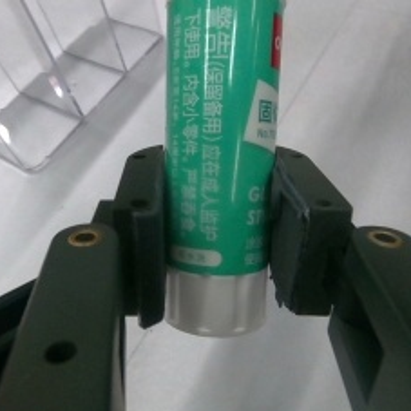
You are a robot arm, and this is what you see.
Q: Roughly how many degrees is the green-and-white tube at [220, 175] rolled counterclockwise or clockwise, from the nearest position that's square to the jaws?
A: CW by 1°
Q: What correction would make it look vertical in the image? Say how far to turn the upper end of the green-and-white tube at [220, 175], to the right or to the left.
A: turn it left by 1°
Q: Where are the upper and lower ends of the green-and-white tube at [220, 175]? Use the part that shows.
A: [224, 0] and [216, 336]
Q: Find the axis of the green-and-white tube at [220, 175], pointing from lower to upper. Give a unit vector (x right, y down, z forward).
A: x=0.02, y=-0.99, z=-0.10
